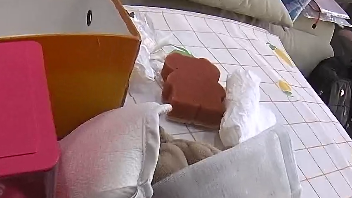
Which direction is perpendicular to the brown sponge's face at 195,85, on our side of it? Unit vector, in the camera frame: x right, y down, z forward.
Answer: x=0.26, y=-0.77, z=-0.59
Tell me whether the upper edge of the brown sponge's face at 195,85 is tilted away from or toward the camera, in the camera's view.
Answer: away
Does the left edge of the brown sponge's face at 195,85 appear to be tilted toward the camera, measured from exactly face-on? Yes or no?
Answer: yes
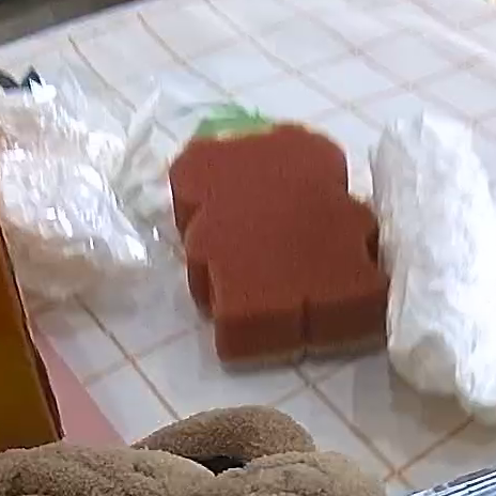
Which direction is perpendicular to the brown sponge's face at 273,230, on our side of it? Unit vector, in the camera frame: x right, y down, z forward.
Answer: x=-0.07, y=-0.75, z=-0.65
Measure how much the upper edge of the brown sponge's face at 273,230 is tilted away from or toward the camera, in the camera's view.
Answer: 50 degrees away
